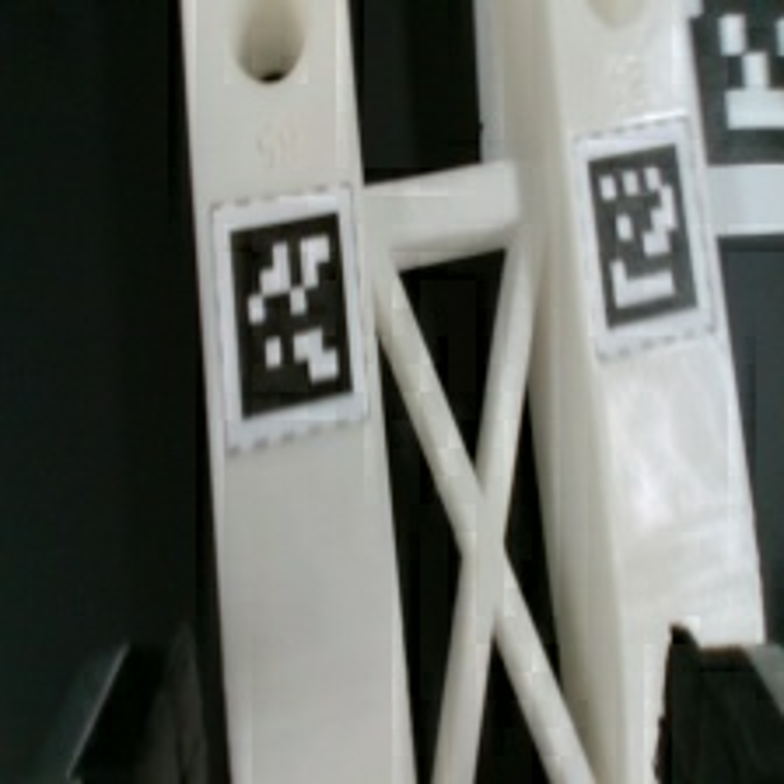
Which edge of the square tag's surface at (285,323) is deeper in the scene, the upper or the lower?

Upper.

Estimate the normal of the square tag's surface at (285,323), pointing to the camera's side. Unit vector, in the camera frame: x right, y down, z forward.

x=0.13, y=-0.18, z=-0.97

